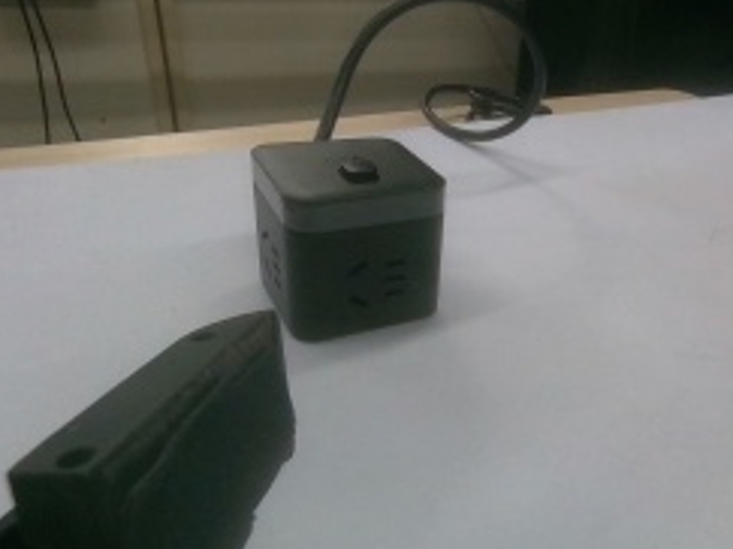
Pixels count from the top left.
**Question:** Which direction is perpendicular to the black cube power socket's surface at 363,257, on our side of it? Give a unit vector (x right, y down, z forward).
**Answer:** [0.33, 0.47, -0.82]

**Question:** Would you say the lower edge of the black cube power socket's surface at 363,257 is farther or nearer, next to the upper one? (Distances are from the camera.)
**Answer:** farther

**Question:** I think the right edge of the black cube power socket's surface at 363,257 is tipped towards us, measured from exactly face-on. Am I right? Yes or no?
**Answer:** no

